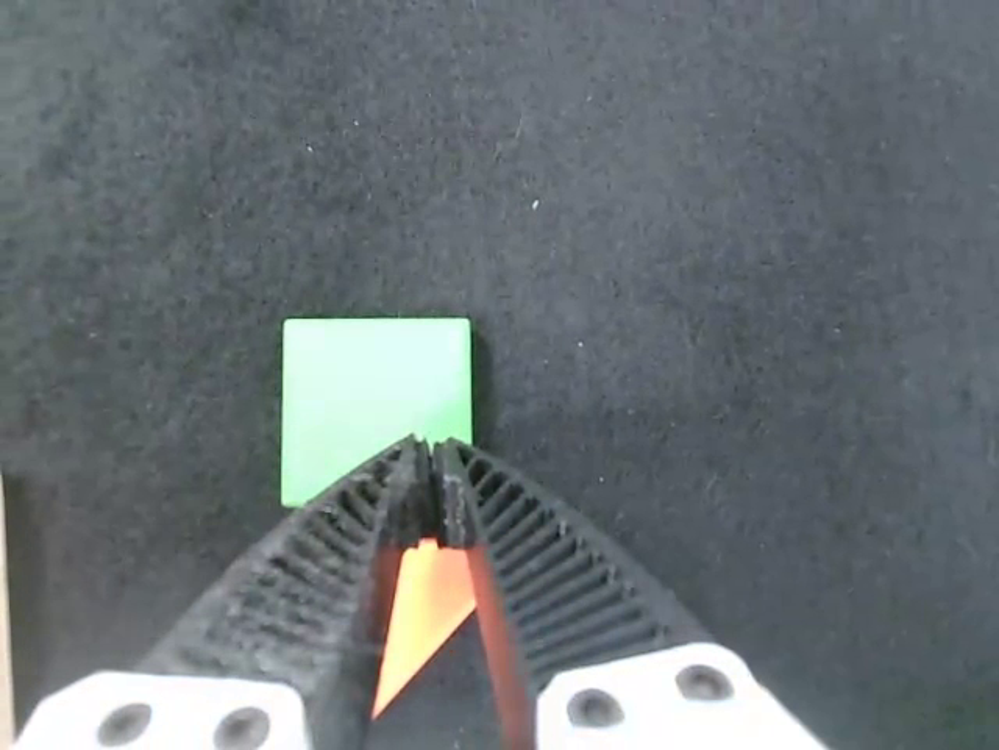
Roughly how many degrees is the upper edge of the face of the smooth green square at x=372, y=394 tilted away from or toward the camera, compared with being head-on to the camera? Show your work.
Normal (right, down, forward): [0.08, -0.10, -0.99]
Result: 4 degrees away
